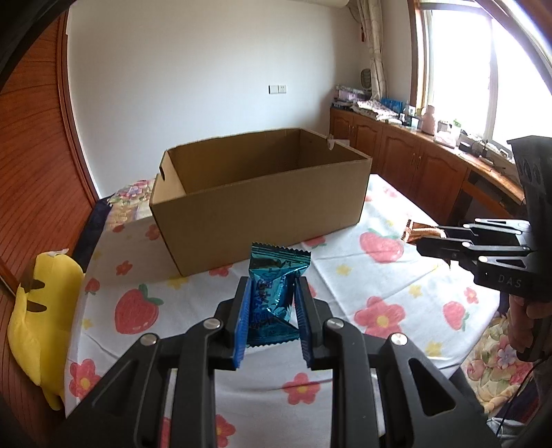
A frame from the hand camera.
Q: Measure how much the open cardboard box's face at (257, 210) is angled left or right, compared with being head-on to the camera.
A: Right by 23 deg
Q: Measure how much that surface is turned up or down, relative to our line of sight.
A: Down by 35 deg
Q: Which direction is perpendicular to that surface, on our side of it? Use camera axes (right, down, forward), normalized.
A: (0.39, 0.58, -0.71)
